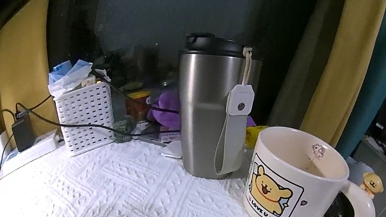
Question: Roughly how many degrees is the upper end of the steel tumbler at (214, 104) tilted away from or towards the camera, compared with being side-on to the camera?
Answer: 16 degrees towards

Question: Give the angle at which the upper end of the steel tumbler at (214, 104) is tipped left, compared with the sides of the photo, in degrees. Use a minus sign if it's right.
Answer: -3

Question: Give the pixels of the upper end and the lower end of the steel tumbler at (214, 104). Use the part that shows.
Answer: (219, 33) and (211, 178)

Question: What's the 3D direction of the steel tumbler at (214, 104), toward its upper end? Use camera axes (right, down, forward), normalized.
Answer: x=-0.01, y=-0.97, z=-0.26

